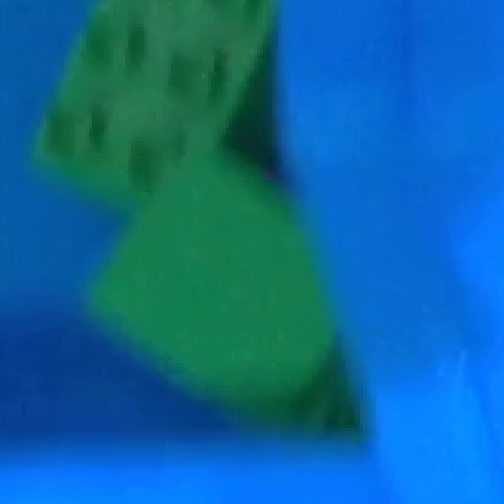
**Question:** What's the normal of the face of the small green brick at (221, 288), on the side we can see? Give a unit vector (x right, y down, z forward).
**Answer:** (-0.38, -0.27, -0.88)

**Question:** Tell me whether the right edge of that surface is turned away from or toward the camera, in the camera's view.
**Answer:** toward

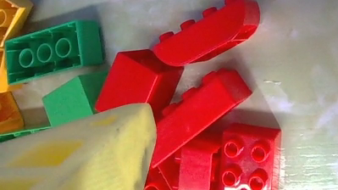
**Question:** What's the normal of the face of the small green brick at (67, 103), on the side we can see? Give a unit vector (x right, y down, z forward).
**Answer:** (-0.50, 0.19, -0.85)

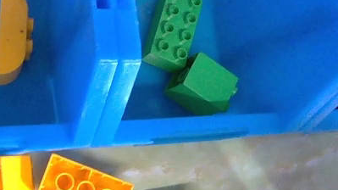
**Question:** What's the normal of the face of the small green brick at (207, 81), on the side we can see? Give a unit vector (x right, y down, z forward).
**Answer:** (0.45, -0.19, -0.87)

